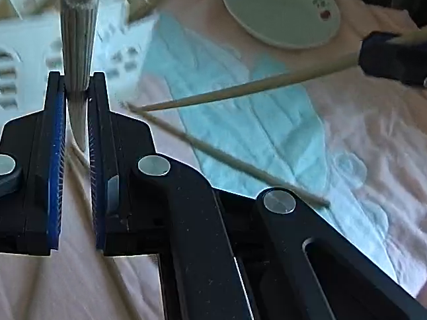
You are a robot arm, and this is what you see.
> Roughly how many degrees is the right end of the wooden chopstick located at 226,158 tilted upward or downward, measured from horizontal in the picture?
26 deg down.
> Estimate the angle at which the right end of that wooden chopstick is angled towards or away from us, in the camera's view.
1 deg away.
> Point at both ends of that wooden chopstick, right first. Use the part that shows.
330,205 and 124,105
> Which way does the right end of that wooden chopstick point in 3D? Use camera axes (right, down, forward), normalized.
[0.88, 0.47, -0.01]
